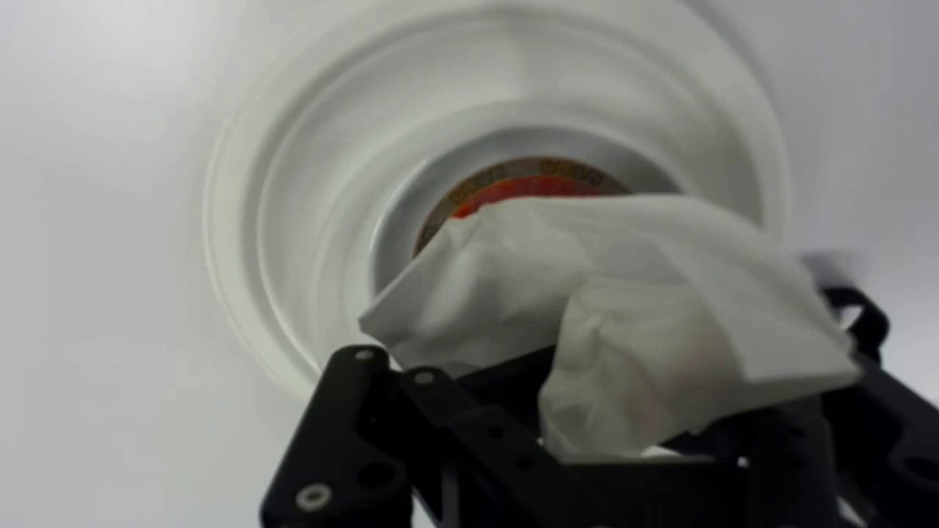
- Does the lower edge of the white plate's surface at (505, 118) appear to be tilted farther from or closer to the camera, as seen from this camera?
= farther
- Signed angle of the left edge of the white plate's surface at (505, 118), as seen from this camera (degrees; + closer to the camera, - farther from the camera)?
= 4
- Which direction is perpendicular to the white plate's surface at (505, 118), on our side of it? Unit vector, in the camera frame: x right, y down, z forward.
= [0.00, 0.50, -0.87]
